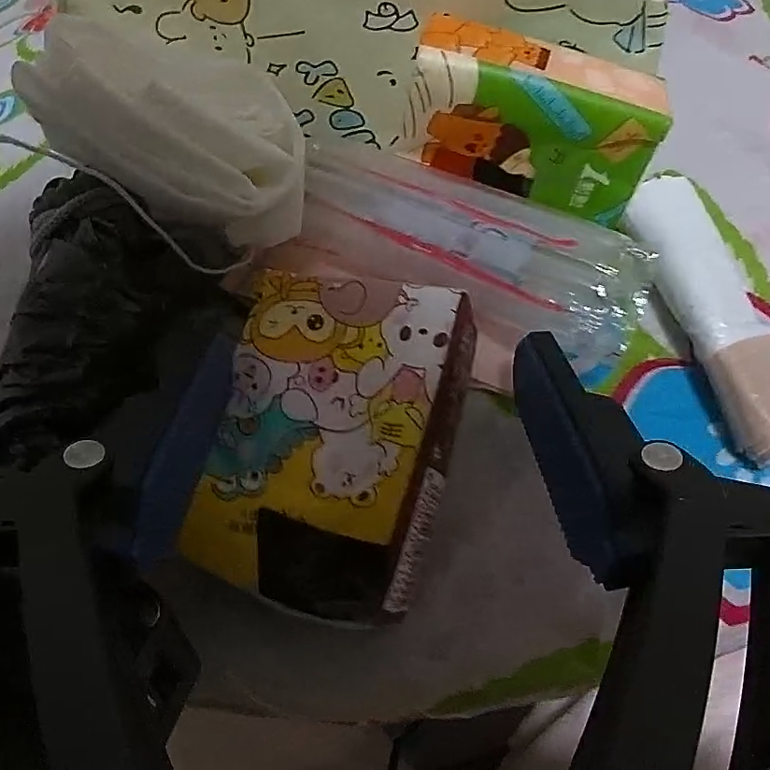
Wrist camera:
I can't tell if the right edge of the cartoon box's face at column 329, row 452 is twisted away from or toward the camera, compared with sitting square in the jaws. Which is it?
toward
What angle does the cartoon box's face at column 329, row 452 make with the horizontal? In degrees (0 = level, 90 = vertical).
13°
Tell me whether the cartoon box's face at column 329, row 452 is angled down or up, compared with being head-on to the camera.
up
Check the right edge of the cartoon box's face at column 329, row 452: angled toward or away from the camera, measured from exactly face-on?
toward
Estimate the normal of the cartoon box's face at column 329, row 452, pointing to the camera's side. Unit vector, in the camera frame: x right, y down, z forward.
[-0.15, -0.27, -0.95]
